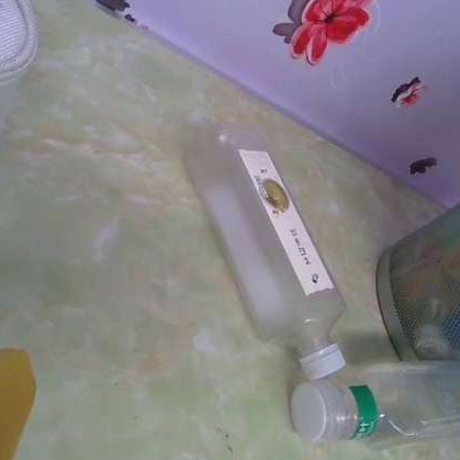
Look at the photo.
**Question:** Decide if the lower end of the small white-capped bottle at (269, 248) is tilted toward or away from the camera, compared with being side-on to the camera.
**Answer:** toward

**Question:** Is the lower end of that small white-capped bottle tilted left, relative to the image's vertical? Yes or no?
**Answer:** no

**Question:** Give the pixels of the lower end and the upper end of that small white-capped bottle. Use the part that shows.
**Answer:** (320, 377) and (220, 126)

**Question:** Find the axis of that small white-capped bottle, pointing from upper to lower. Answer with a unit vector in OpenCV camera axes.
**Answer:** (0.34, 0.90, -0.27)

